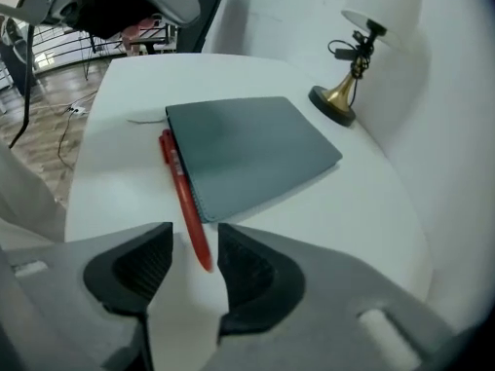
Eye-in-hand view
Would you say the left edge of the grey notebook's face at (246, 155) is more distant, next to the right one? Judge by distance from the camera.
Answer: No
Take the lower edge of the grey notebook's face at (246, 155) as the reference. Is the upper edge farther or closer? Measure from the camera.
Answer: Farther
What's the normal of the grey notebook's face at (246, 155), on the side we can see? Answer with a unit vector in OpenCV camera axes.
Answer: x=0.36, y=-0.41, z=-0.84
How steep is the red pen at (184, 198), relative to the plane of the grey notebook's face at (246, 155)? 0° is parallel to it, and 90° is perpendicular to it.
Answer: 0°
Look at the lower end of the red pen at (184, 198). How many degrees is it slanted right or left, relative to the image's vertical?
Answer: Right by 19°
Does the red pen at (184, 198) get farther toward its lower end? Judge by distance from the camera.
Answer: No
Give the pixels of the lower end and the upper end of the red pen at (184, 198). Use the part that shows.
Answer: (211, 271) and (163, 130)
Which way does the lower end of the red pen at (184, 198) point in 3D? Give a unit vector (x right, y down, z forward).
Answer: x=0.47, y=0.86, z=-0.21
